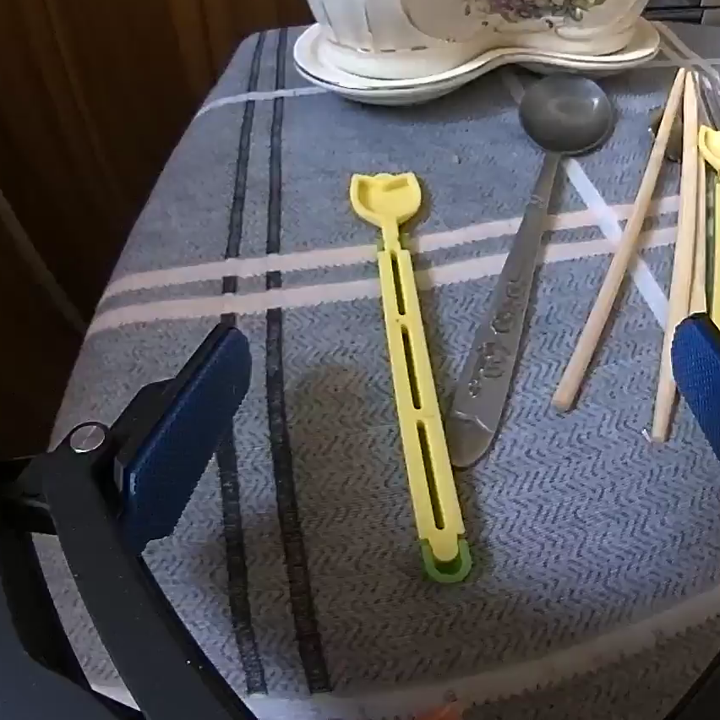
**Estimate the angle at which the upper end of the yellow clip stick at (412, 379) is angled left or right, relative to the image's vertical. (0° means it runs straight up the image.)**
9 deg left

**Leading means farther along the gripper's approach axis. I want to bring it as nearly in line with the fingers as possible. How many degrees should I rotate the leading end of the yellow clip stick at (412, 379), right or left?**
turn it 11 deg right

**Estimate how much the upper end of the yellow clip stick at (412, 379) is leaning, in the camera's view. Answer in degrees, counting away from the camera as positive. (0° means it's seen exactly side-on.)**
36

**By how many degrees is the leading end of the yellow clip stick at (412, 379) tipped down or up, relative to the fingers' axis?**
23 deg up

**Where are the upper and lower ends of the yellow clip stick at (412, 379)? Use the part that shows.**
(384, 171) and (449, 583)

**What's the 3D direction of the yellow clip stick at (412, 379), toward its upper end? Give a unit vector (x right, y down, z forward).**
x=-0.06, y=-0.84, z=0.54

